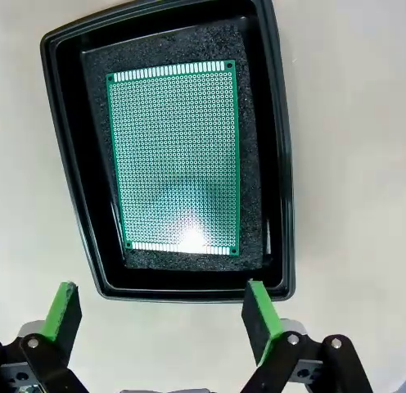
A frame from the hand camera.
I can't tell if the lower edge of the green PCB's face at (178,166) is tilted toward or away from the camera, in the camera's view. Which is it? Away.
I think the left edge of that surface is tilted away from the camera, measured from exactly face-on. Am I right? Yes.
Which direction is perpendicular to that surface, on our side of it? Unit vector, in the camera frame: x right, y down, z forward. [-0.13, 0.31, -0.94]
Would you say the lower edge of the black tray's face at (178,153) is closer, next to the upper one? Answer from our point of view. No.
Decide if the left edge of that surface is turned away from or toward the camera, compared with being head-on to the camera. Away.
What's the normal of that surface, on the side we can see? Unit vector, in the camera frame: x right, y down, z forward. [-0.13, 0.31, -0.94]
